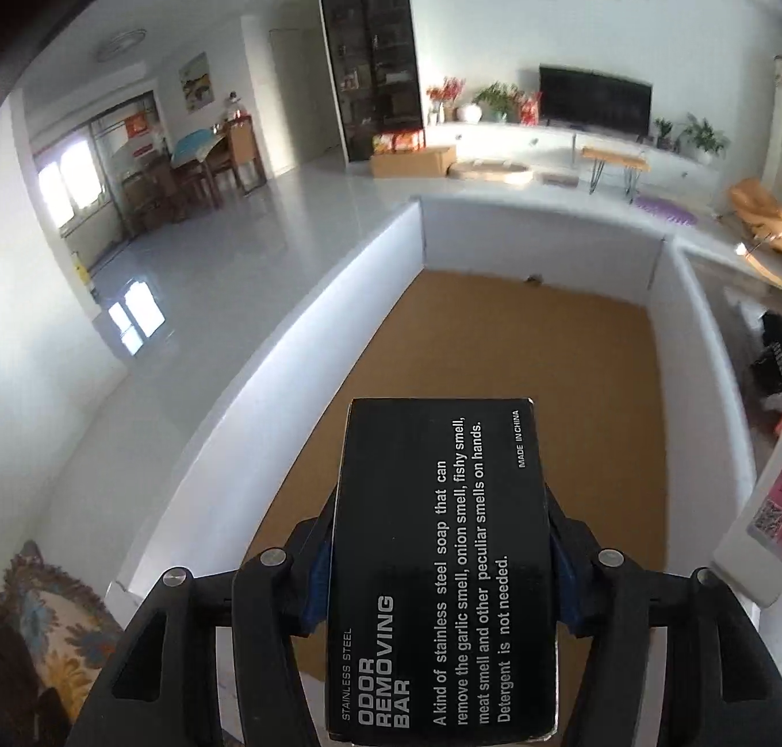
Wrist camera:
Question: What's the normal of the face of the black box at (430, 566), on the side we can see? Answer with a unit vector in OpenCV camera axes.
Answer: (-0.12, -0.69, -0.72)

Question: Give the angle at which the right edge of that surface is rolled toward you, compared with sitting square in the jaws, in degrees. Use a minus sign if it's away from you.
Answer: 2

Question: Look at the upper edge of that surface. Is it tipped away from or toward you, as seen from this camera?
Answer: Away

